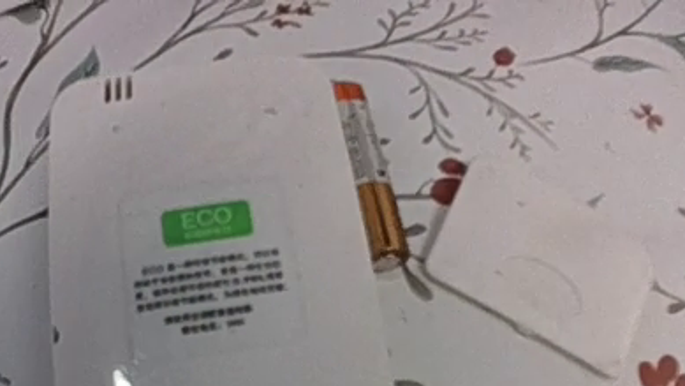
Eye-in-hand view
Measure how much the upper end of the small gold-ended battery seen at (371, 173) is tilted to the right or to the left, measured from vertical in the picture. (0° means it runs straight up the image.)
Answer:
To the left by 15°.
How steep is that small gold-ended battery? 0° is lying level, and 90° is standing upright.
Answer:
0°.
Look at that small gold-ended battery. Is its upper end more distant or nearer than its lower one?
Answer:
More distant.
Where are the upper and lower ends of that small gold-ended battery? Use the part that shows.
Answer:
(345, 79) and (394, 268)
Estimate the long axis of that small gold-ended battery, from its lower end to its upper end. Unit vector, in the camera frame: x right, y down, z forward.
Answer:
(-0.18, -0.85, 0.50)
